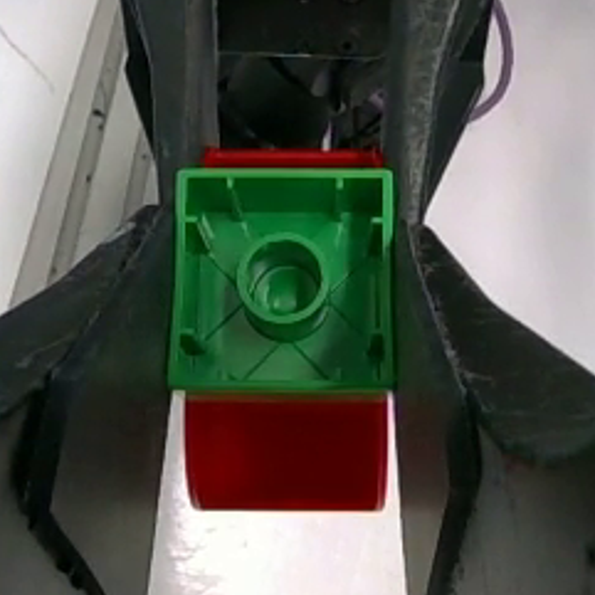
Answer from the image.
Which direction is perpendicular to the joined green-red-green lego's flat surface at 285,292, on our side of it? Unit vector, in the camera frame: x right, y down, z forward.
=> [-0.01, -0.16, -0.99]
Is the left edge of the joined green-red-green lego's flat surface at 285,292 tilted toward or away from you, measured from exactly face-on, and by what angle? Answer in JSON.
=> {"direction": "away", "degrees": 1}
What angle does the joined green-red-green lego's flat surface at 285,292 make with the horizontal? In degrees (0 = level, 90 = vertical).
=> 30 degrees
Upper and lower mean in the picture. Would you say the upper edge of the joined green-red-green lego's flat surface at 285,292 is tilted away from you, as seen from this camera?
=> yes
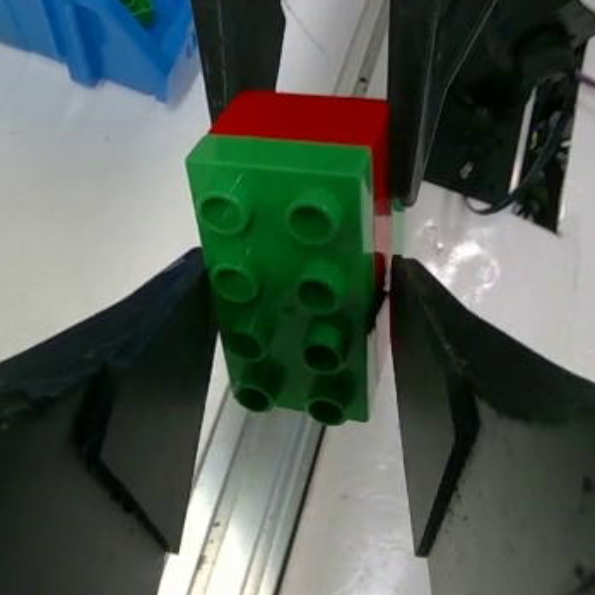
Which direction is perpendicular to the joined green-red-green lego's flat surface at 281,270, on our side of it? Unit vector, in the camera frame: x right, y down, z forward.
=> [-0.21, 0.65, -0.73]
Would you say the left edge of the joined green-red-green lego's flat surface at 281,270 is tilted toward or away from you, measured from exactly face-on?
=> away
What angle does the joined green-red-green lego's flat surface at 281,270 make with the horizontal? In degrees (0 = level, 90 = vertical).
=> 58 degrees
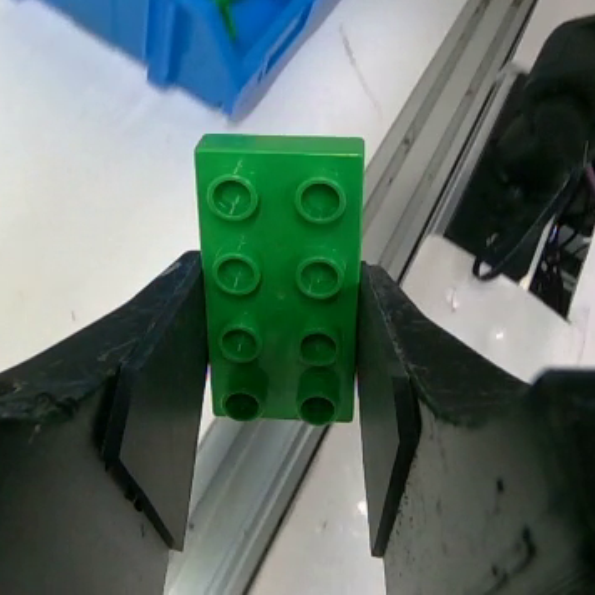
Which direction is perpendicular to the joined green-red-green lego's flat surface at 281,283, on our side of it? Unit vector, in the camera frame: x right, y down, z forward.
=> [-0.05, 0.56, -0.83]
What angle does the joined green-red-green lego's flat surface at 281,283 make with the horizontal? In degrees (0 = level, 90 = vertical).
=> 54 degrees
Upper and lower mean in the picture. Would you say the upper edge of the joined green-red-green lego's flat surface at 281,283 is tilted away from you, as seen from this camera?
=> no
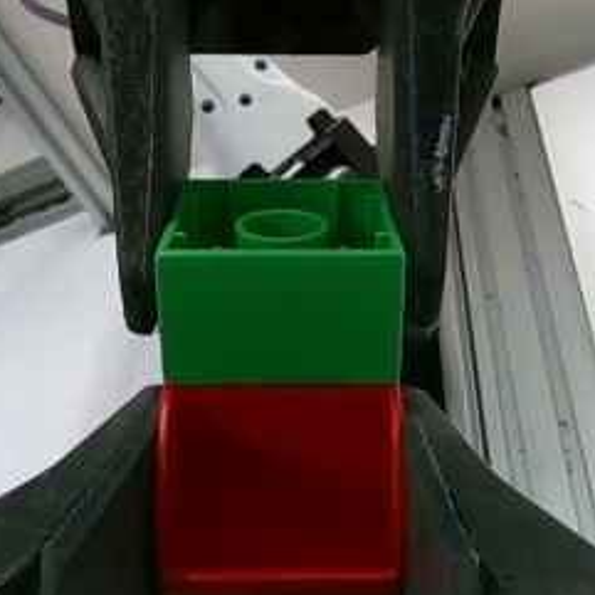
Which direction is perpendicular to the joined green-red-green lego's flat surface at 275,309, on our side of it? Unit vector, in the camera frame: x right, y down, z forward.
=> [0.00, 0.30, -0.95]
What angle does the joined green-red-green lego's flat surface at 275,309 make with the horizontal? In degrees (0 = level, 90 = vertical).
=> 70 degrees
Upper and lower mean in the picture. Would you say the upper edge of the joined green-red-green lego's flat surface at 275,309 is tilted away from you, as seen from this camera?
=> no
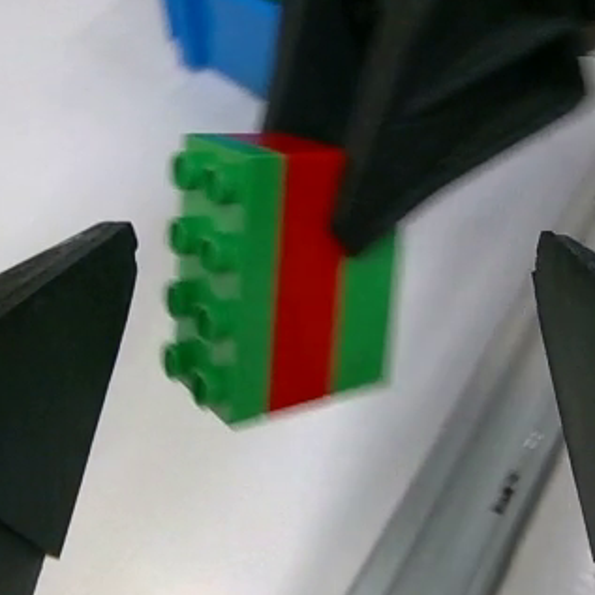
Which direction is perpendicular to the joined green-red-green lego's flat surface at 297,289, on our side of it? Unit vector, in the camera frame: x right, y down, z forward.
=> [0.55, 0.29, -0.79]
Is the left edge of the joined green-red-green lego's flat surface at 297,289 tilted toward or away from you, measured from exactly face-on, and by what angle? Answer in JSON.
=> {"direction": "toward", "degrees": 35}
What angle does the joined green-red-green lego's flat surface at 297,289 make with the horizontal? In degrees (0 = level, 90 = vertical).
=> 53 degrees
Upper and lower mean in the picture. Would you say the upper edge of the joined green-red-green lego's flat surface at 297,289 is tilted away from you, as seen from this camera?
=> no
